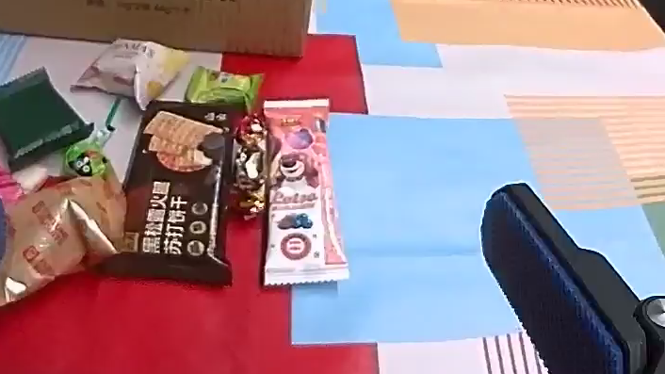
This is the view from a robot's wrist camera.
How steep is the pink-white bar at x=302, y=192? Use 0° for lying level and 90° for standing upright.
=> 0°
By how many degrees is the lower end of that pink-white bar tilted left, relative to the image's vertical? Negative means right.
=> -3
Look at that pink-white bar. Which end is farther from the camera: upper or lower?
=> Upper
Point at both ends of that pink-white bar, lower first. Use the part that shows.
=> x=307, y=284 and x=296, y=100
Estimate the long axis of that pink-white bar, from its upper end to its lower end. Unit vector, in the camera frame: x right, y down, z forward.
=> x=0.09, y=0.78, z=-0.62
